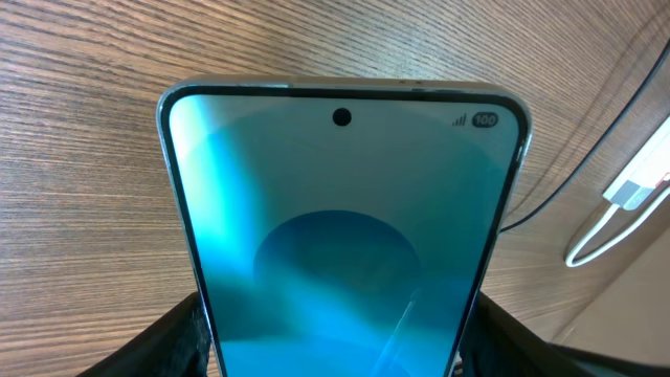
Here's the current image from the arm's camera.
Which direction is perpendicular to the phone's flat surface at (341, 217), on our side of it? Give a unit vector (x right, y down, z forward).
[-0.01, 0.47, -0.88]
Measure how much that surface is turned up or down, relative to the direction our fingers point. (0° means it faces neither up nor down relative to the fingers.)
2° down
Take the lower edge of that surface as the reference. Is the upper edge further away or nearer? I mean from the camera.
Nearer
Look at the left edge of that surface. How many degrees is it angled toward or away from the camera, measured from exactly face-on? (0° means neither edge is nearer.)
1° toward
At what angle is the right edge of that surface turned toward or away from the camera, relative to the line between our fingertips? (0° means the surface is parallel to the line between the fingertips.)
0°
